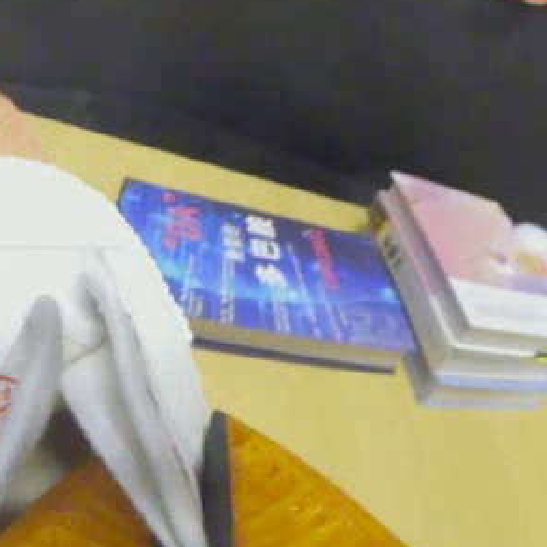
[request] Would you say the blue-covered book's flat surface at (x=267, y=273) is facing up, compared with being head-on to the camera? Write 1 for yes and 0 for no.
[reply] 1
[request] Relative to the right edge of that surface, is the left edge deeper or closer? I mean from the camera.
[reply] Closer
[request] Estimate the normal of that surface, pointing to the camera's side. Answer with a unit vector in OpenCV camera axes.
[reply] (0.42, -0.67, -0.61)
